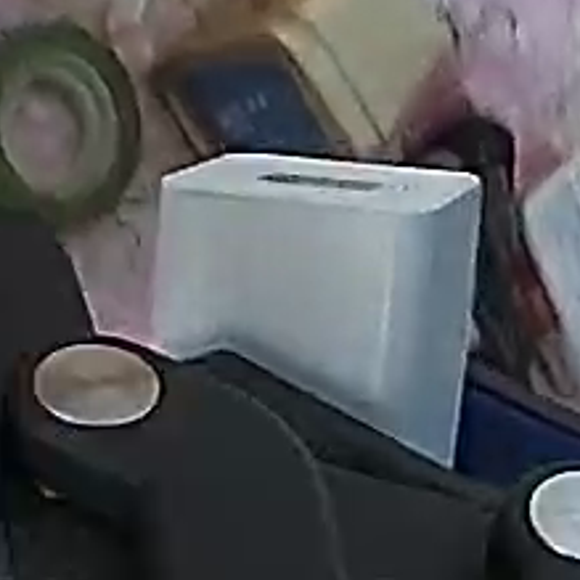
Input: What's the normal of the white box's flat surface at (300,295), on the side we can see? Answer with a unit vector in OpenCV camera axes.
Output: [-0.47, 0.28, -0.84]
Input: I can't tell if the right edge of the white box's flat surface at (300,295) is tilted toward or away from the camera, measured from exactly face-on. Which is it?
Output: toward the camera
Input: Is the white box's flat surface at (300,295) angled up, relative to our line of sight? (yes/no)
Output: no
